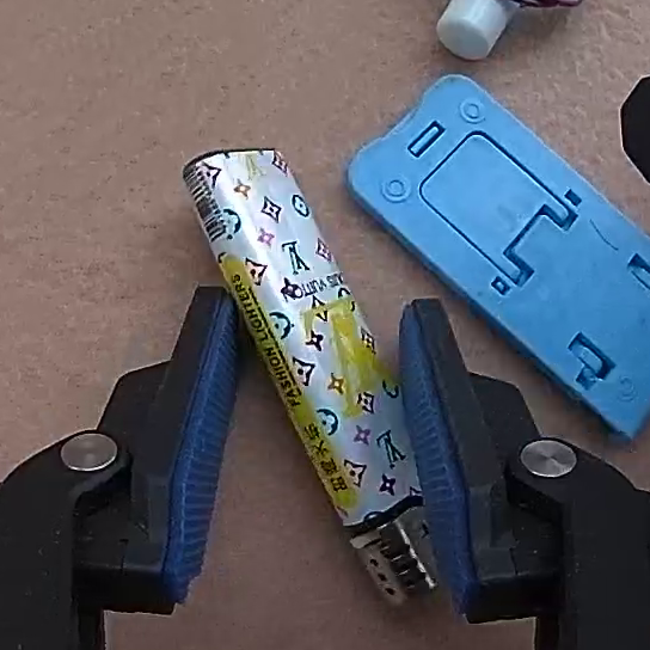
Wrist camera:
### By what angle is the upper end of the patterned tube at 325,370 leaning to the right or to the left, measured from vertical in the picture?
23 deg left

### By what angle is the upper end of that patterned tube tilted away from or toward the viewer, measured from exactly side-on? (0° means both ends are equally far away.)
0 deg

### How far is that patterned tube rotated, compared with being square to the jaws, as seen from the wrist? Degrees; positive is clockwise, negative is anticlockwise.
-27

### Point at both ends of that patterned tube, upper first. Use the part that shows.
233,143 and 424,592

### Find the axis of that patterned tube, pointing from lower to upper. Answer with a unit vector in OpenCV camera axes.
x=-0.38, y=-0.92, z=0.05

